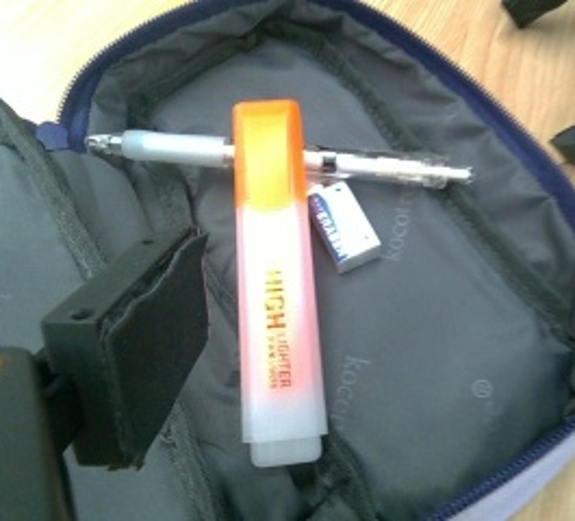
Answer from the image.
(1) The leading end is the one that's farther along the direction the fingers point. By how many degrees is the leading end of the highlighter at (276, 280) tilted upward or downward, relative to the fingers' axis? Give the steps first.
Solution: Ends: upper (267, 100); lower (285, 464)
Axis, lower to upper (right, down, forward): [-0.05, -0.96, 0.27]
Fingers: [0.15, -0.30, 0.94]
Result: up by 58 degrees
